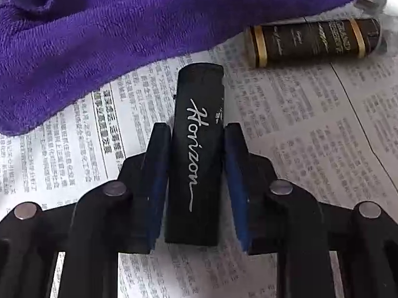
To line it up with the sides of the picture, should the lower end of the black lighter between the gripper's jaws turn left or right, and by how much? turn it right by 3 degrees
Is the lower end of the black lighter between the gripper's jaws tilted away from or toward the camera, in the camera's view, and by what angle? toward by 15 degrees
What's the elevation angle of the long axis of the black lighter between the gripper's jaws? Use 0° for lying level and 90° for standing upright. 4 degrees
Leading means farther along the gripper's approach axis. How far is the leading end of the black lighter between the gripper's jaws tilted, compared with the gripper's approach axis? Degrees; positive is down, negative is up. -42
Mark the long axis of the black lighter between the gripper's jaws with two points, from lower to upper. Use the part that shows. x=192, y=245 and x=203, y=62
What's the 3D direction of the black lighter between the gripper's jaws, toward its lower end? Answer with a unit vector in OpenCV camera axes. x=-0.05, y=0.96, z=-0.26
